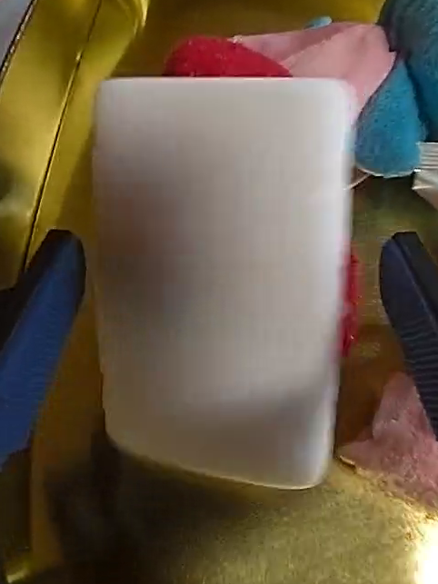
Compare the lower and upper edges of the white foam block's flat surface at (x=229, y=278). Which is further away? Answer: Lower
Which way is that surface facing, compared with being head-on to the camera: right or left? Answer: Left
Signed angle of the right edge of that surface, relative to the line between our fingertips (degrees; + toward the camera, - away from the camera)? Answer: 14
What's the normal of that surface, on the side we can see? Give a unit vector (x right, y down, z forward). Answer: x=-0.25, y=0.31, z=-0.92
